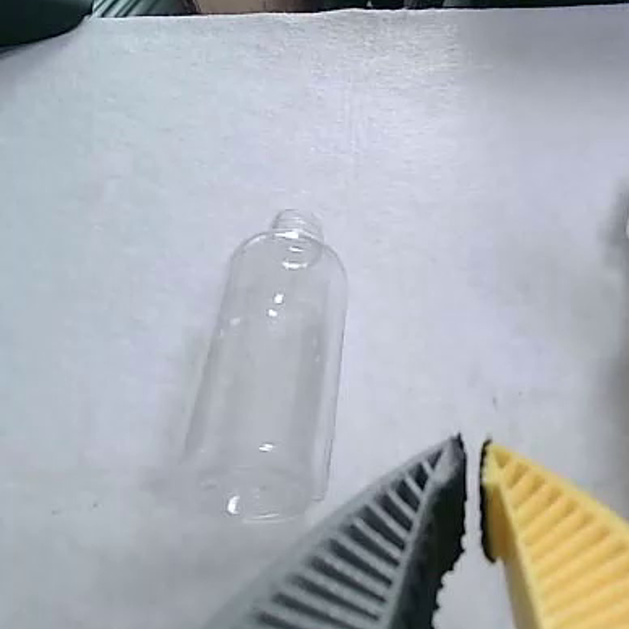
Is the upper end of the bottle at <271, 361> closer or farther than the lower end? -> farther
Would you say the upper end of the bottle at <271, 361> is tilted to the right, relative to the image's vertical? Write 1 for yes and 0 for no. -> 1
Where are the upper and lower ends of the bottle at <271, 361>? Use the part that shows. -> <296, 211> and <244, 519>
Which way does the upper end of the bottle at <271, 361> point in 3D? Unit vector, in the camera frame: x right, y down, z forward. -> x=0.09, y=-0.75, z=0.66
